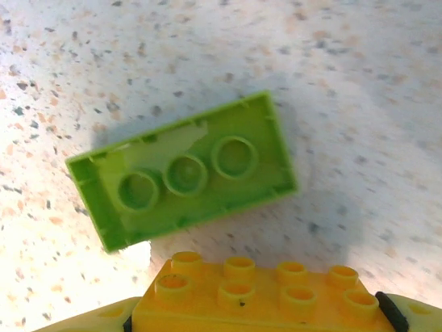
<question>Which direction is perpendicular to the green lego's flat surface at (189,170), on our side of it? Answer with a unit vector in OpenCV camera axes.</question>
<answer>[-0.11, 0.12, -0.99]</answer>
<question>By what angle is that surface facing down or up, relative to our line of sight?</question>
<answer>8° down</answer>
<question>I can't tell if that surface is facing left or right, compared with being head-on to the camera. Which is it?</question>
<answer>Left</answer>
